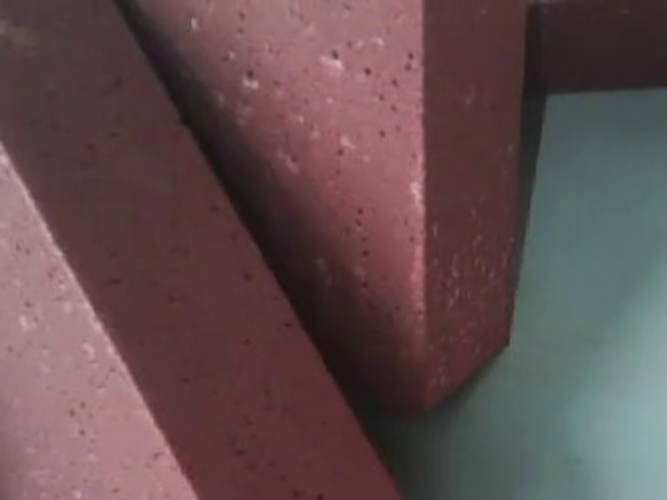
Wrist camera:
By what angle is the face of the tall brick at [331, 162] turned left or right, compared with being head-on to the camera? Left by 43°.
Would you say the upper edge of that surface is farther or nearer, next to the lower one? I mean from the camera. Nearer.
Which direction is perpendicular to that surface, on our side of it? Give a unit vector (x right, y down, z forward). x=-0.66, y=0.30, z=-0.69
